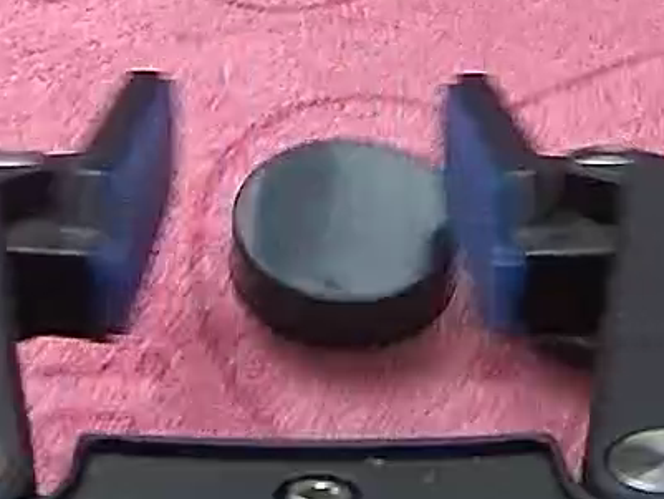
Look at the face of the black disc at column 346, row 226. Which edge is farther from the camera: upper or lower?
Upper.
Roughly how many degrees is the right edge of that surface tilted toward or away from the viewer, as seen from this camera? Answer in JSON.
{"direction": "away", "degrees": 3}
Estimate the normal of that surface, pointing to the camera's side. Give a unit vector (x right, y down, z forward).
(0.03, -0.63, -0.78)
